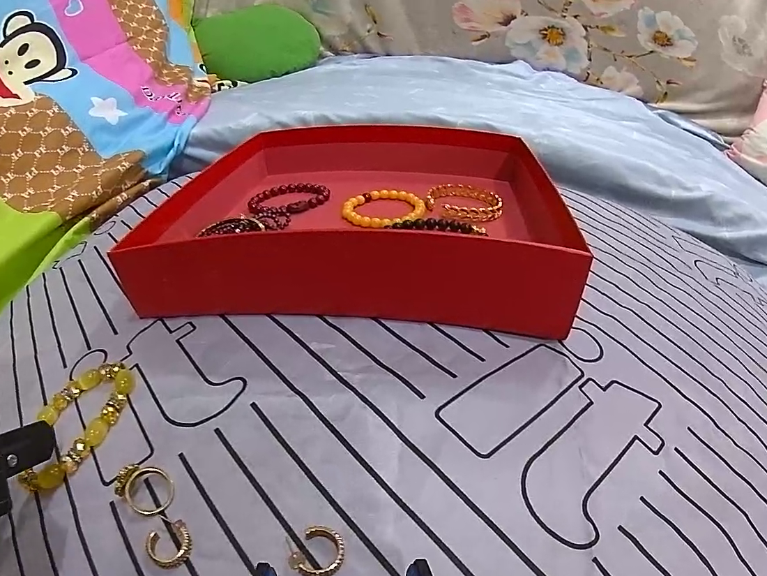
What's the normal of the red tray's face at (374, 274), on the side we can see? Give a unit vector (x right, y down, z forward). x=-0.13, y=0.59, z=-0.80
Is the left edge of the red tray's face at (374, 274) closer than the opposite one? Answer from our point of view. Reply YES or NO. NO
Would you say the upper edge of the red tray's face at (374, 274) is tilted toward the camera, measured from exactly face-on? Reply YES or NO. YES
